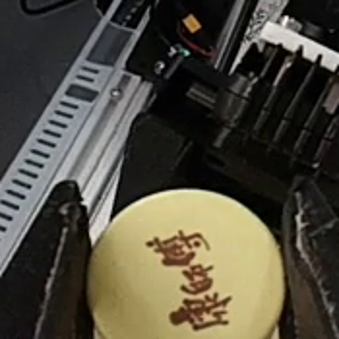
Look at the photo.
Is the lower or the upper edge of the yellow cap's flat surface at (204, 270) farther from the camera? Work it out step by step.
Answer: Normal (right, down, forward): (0.02, -0.30, -0.95)
Result: upper
